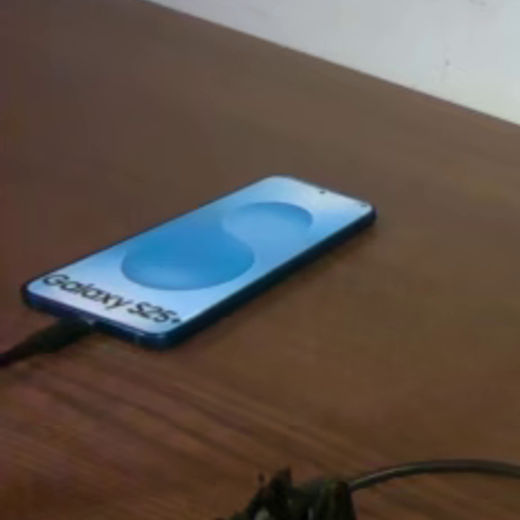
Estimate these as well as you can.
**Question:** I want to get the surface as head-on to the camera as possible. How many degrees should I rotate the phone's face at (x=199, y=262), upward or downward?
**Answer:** Turn it downward by 58°.

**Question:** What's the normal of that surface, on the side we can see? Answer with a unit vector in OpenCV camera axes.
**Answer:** x=-0.05, y=-0.85, z=-0.53

